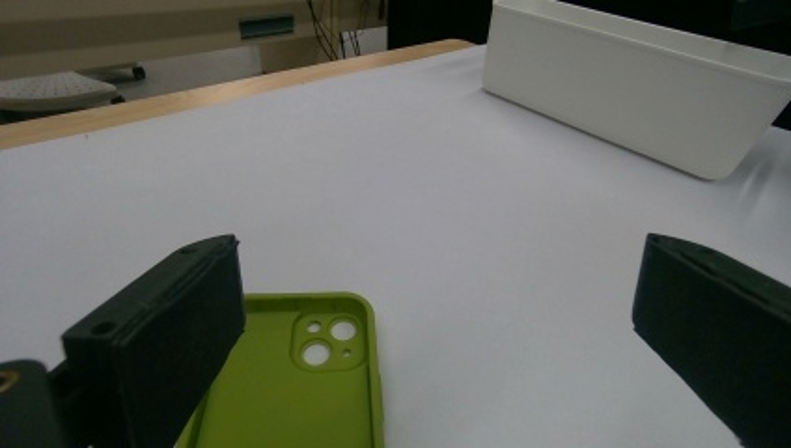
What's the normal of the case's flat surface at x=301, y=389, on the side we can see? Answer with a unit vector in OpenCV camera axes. (0.10, -0.78, -0.62)
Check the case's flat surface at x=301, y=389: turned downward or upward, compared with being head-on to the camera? Up.
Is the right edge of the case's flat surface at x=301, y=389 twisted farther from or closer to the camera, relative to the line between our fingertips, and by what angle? 6 degrees farther.
